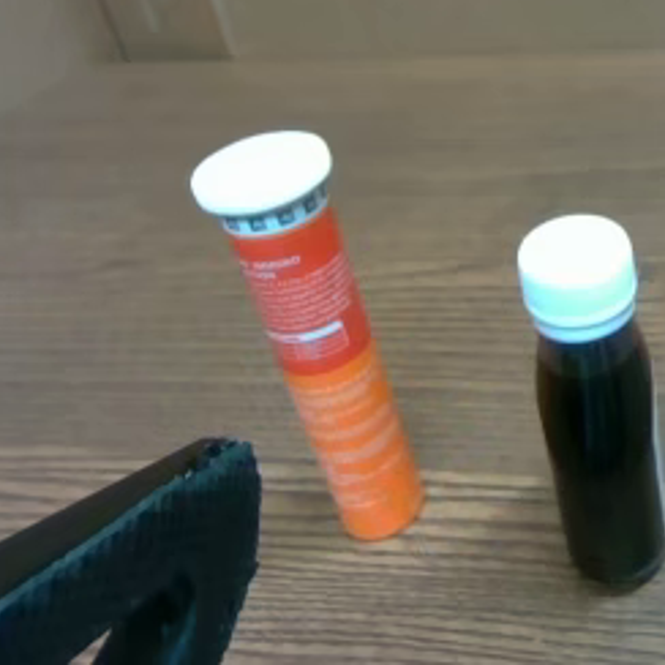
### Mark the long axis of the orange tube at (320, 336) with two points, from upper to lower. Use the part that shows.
(249, 138) and (393, 536)

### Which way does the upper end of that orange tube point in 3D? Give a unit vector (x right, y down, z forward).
x=-0.27, y=-0.75, z=-0.61

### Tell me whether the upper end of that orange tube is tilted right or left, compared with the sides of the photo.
Left

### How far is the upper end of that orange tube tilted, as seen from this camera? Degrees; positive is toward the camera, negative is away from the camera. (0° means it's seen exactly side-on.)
39

